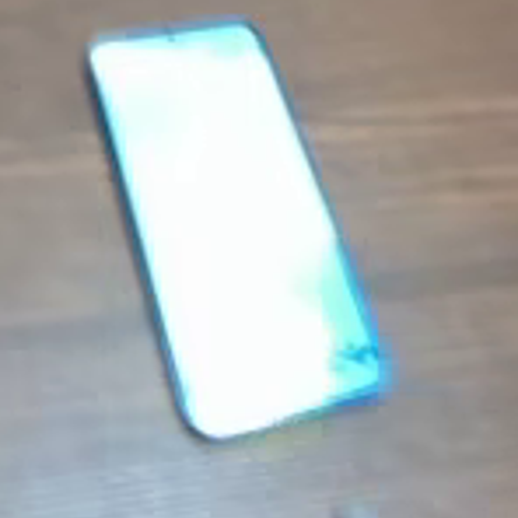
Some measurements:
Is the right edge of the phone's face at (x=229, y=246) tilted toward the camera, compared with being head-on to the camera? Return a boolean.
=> false
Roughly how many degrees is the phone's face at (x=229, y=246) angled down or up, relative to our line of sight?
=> 23 degrees up
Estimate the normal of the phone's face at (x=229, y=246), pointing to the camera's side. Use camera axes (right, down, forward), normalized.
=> [0.26, -0.38, -0.89]
